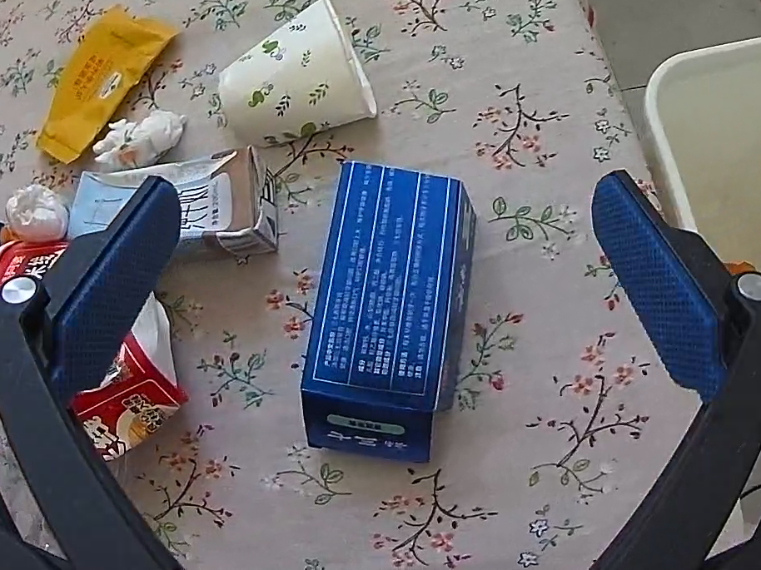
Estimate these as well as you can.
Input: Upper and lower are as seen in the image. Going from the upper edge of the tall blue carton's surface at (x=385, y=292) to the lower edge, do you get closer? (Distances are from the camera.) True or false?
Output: True
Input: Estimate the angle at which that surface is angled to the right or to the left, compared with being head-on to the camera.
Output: Left by 8 degrees
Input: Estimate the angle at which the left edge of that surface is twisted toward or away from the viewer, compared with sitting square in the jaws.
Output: Away by 8 degrees
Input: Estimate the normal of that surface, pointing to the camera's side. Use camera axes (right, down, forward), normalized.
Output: (-0.15, -0.19, -0.97)
